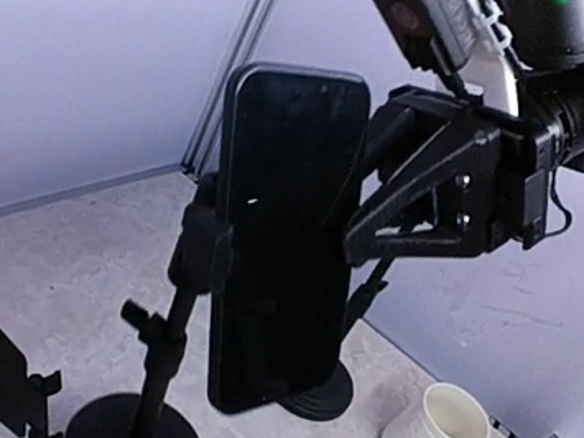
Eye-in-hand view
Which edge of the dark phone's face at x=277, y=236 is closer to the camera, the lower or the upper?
the upper edge

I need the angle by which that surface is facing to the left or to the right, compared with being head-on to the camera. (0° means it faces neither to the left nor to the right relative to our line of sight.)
to the right by 31°

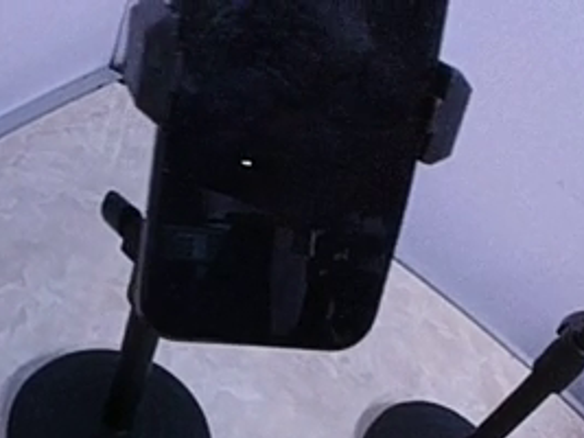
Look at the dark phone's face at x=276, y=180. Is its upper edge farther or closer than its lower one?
closer

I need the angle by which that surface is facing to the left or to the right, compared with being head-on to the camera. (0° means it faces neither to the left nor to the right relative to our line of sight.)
to the right by 21°

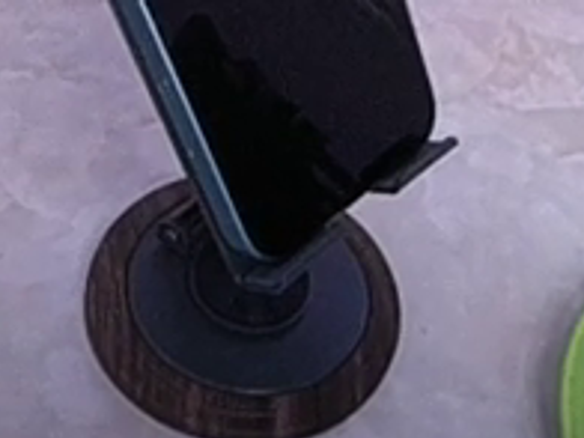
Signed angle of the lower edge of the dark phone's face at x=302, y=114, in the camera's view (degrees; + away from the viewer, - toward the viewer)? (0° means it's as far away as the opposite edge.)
4

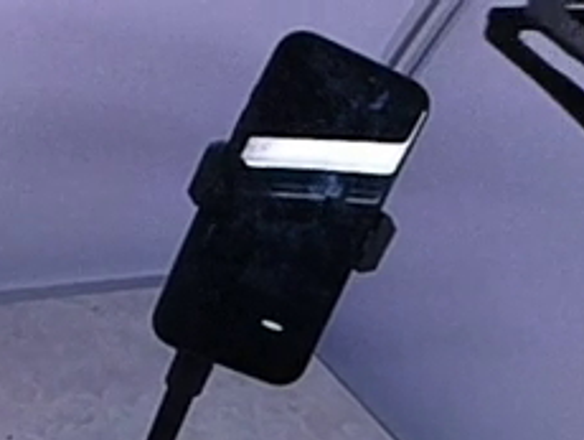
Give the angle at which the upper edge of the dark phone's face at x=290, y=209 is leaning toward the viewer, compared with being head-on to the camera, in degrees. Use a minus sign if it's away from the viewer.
2

